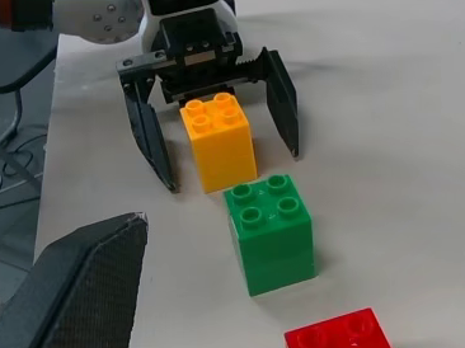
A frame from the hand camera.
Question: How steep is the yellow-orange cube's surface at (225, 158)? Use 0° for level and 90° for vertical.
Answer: 90 degrees

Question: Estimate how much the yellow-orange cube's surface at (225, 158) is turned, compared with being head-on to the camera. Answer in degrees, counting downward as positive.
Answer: 37

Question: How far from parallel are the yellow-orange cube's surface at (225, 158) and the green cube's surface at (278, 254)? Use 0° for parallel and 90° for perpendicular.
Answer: 0 degrees

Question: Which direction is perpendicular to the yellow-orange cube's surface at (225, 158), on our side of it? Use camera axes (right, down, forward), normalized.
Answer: [0.22, 0.61, -0.76]

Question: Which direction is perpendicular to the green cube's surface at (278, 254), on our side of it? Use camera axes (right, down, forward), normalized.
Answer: [0.22, 0.61, -0.76]

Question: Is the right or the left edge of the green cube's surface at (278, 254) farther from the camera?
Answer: Right

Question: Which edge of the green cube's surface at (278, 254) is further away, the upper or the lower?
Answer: Lower

